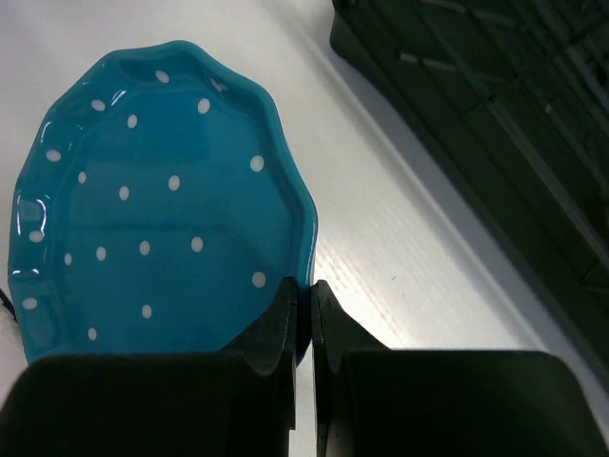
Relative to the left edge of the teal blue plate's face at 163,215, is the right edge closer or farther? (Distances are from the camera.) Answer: closer
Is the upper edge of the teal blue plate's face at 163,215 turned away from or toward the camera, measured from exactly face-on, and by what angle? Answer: away by 6°
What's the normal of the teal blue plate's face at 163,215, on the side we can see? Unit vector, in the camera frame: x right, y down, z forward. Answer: x=-0.41, y=-0.05, z=-0.91
